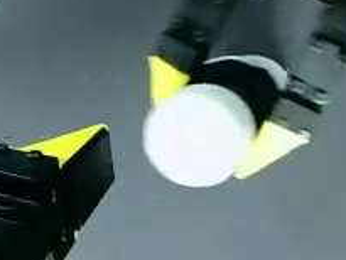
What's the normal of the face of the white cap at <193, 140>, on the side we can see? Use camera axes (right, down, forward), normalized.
x=-0.27, y=0.17, z=-0.95
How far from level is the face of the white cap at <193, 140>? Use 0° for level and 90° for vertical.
4°
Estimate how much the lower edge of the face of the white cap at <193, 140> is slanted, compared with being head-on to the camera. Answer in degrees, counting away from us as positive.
12
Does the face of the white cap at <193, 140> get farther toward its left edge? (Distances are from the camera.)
yep
